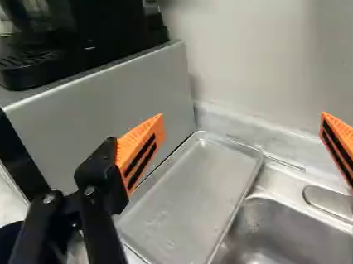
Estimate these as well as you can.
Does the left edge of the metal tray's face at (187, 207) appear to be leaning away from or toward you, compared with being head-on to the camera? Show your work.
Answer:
Normal (right, down, forward): (-0.16, -0.78, -0.61)
Result: Away from me.
